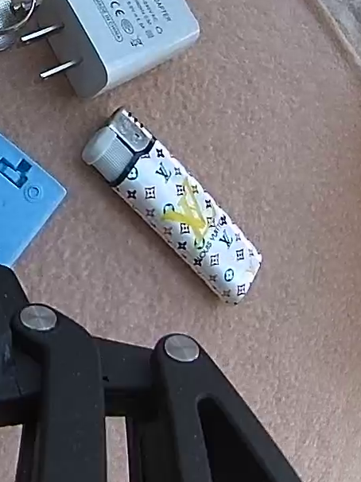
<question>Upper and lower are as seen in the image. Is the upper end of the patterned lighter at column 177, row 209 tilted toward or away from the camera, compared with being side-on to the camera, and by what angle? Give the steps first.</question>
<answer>Ends: upper column 97, row 129; lower column 250, row 292
Axis, lower to upper (right, down, forward): x=-0.65, y=-0.64, z=-0.42
Result: 23° toward the camera</answer>
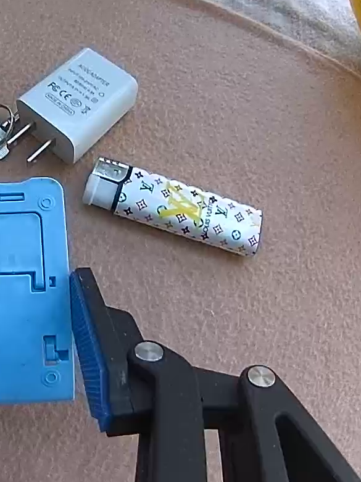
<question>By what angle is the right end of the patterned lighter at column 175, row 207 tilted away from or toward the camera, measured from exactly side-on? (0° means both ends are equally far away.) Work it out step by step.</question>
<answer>Ends: right column 260, row 239; left column 89, row 176
Axis, left to right (right, down, forward): x=0.92, y=0.34, z=0.18
Result: 9° away from the camera</answer>
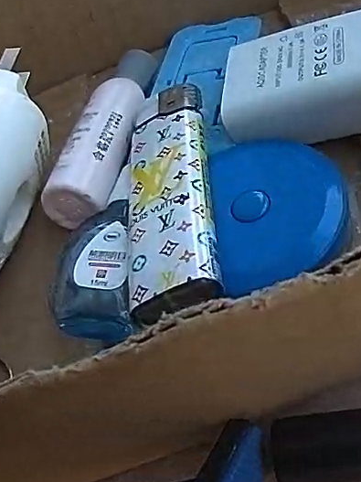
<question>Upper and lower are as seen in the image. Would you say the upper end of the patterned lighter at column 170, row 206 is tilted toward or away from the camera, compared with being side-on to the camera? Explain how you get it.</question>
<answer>Ends: upper column 174, row 86; lower column 174, row 325
Axis, lower to upper (right, down, forward): x=-0.03, y=-0.73, z=0.69
Result: away from the camera</answer>
